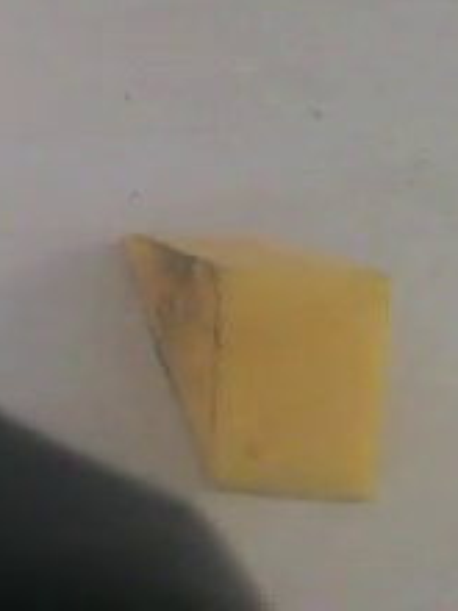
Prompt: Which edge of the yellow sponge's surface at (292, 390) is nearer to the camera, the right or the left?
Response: left

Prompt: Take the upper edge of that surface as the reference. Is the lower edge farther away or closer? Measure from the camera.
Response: farther away

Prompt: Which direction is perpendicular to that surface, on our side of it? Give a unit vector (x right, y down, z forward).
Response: [0.20, 0.42, -0.89]

